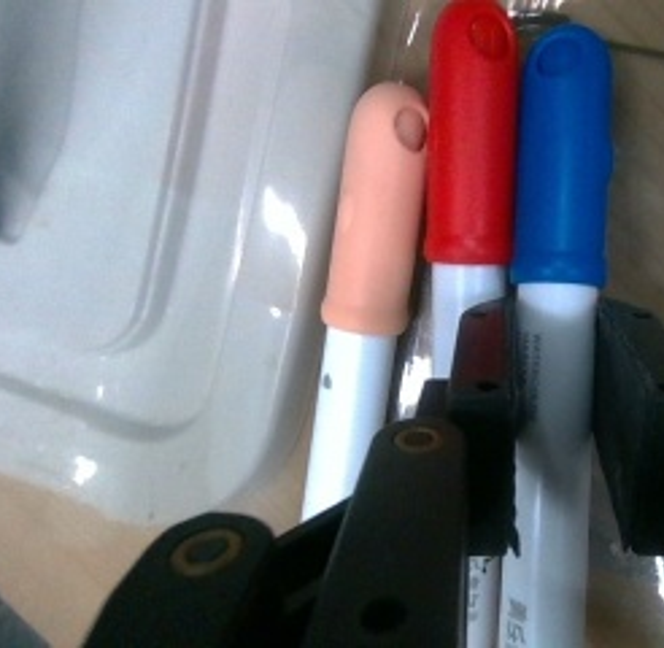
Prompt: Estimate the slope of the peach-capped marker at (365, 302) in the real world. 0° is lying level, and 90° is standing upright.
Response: 4°

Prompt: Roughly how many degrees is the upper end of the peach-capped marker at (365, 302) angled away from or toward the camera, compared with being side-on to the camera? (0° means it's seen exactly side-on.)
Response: Toward by 7°

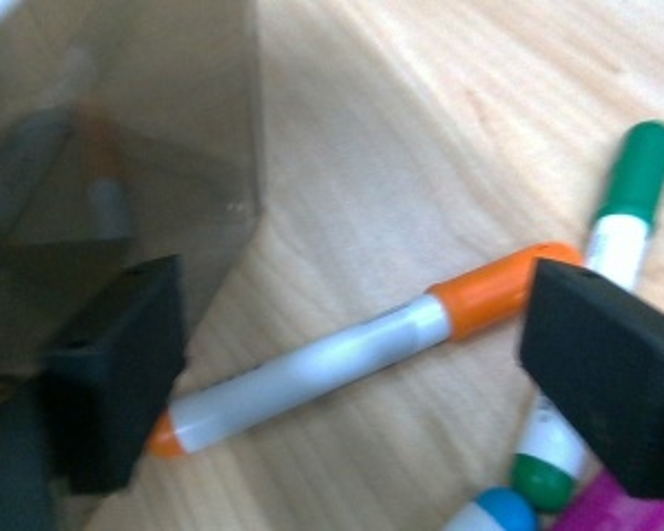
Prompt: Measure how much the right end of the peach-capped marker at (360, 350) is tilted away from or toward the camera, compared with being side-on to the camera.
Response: Away by 11°

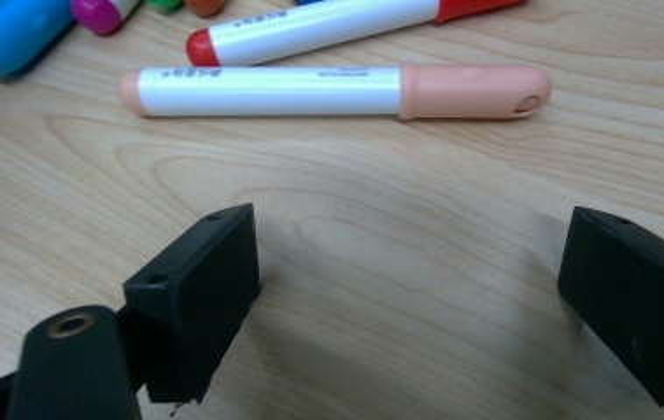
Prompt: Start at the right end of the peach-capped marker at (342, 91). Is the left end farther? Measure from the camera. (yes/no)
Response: Yes

